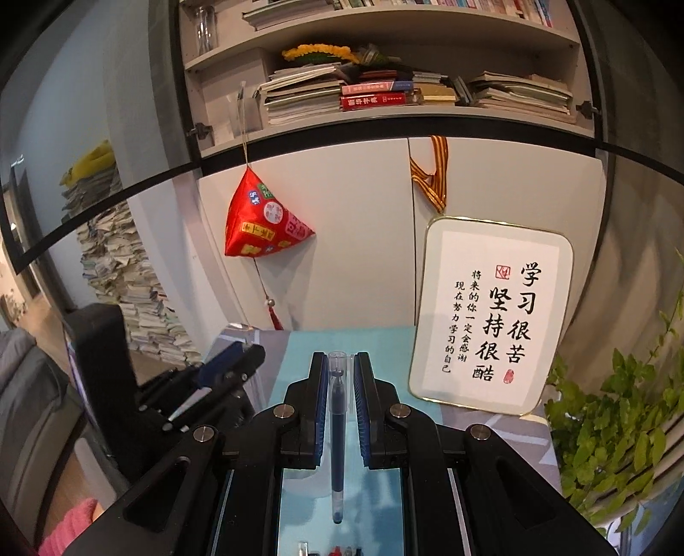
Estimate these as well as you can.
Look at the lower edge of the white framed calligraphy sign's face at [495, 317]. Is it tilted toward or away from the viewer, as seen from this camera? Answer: Away from the viewer
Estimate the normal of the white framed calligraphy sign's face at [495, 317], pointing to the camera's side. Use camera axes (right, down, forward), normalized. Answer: (-0.46, 0.11, -0.88)
